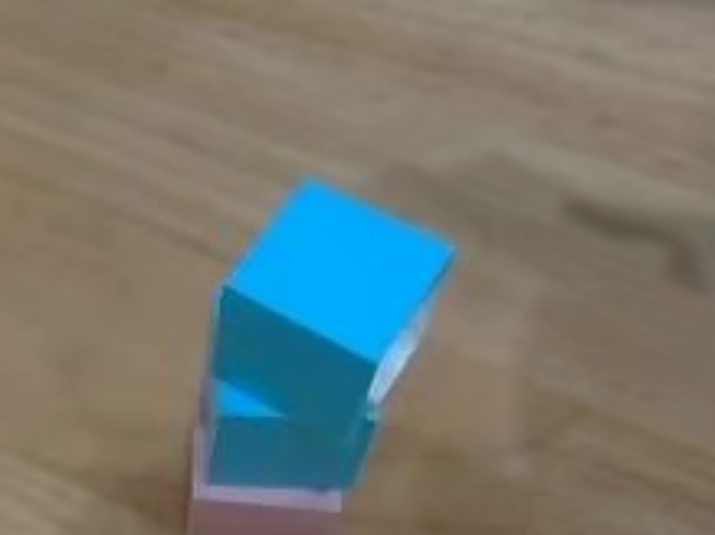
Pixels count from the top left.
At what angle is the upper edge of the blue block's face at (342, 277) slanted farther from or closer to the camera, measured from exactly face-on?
32° farther from the camera
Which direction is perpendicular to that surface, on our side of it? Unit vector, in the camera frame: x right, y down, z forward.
x=0.17, y=-0.53, z=-0.83
